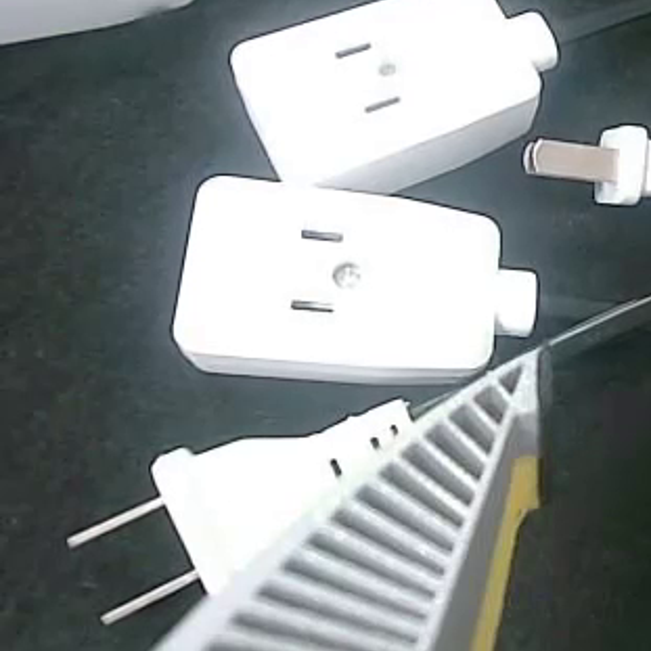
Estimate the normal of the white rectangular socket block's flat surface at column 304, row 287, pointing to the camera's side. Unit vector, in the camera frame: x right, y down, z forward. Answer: (-0.04, -0.21, -0.98)
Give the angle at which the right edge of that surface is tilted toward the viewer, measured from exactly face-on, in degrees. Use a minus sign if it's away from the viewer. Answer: 3
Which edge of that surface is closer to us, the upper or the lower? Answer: Lower
